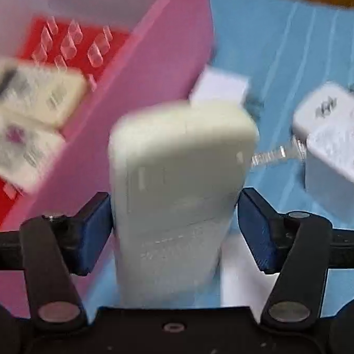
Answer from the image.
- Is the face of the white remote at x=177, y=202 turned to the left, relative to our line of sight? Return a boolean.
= false
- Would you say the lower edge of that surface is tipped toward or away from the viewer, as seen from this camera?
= away from the viewer
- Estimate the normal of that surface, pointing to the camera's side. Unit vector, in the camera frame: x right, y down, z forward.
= (0.28, 0.67, -0.68)
